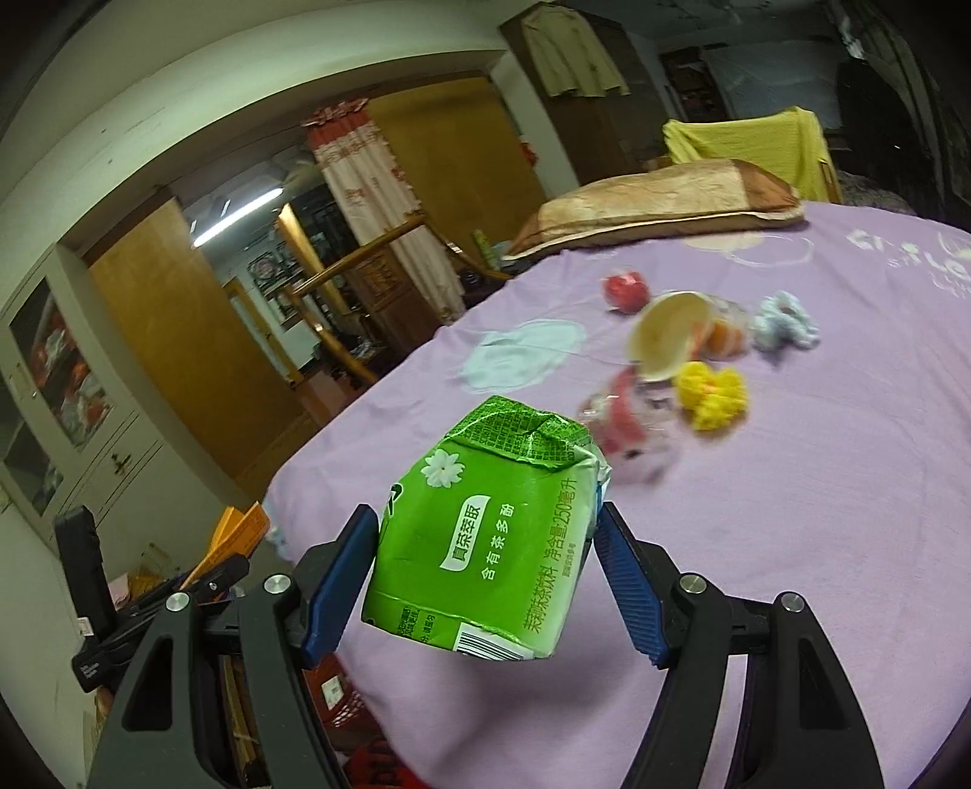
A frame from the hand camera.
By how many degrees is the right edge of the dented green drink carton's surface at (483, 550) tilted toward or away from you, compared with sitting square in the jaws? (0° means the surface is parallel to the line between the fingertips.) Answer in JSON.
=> {"direction": "toward", "degrees": 2}
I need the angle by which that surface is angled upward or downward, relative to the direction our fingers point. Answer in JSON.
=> {"direction": "up", "degrees": 45}
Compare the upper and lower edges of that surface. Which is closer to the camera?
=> the lower edge
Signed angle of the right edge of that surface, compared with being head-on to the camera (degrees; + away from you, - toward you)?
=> -2
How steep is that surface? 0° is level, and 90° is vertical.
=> 33 degrees
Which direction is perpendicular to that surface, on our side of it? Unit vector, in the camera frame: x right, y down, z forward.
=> (-0.03, -0.55, -0.84)
